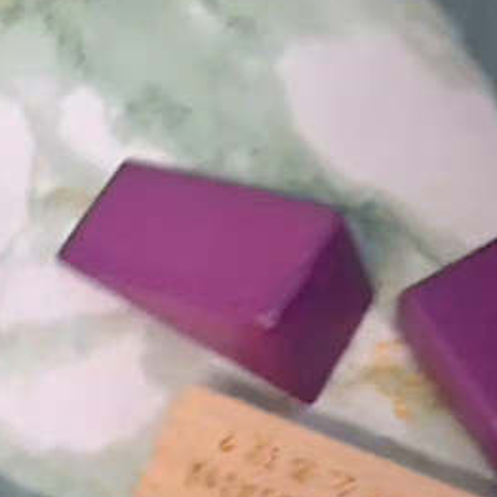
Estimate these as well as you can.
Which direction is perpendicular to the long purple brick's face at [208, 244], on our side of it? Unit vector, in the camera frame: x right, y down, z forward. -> (-0.26, -0.61, -0.75)
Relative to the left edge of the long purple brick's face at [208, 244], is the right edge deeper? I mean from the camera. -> no
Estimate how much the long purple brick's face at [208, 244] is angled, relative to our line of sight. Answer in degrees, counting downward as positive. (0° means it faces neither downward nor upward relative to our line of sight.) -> -40
